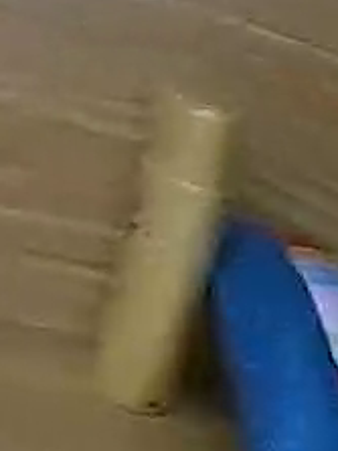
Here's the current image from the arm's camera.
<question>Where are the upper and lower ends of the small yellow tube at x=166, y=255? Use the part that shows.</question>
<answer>x=198, y=99 and x=127, y=411</answer>
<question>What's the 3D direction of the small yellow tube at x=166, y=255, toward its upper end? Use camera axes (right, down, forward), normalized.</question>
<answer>x=0.26, y=-0.93, z=-0.25</answer>
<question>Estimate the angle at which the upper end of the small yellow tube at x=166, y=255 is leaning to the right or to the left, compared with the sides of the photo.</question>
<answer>13° right</answer>
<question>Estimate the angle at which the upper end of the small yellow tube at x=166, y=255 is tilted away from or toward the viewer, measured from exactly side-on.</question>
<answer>16° toward</answer>
